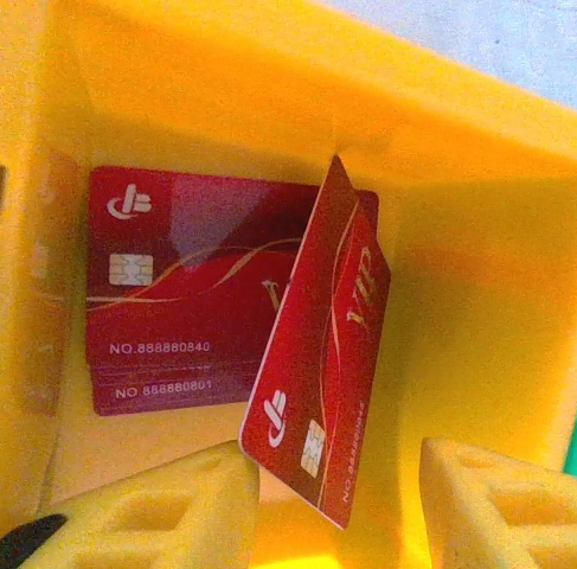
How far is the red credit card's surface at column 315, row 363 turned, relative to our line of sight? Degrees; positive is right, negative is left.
63
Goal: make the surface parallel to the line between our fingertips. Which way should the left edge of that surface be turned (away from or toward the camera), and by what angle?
turn it away from the camera by 65°
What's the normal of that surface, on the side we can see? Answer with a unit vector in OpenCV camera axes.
x=0.86, y=0.01, z=-0.51
